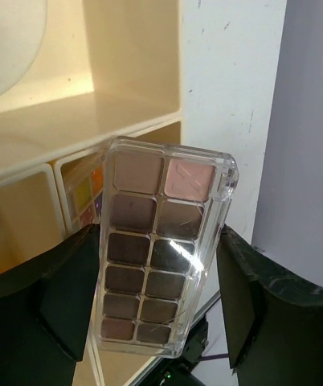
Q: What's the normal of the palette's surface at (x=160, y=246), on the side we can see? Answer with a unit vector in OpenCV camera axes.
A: (-0.01, 0.44, -0.90)
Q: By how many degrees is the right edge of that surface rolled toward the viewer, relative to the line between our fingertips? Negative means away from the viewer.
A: -1
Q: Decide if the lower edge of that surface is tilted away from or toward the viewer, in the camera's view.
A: away
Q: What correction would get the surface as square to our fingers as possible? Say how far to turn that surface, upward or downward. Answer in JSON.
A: {"turn": "down", "degrees": 24}
